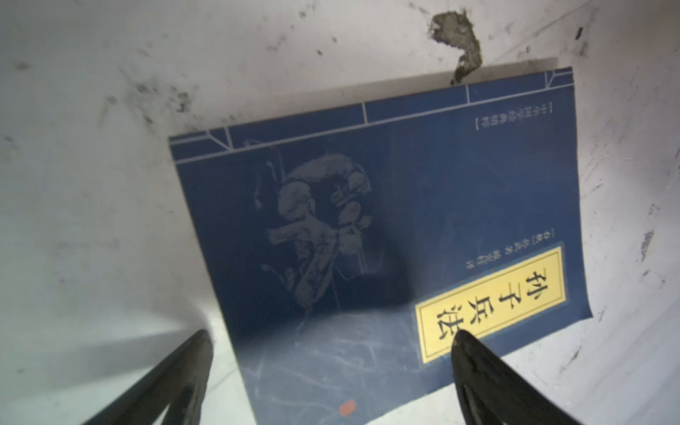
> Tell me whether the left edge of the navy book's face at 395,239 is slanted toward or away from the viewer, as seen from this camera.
toward
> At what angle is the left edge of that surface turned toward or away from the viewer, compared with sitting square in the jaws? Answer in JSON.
{"direction": "toward", "degrees": 15}
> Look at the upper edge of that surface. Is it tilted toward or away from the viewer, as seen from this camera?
toward
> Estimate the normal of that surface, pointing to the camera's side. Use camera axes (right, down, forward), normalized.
(0.29, 0.17, -0.94)
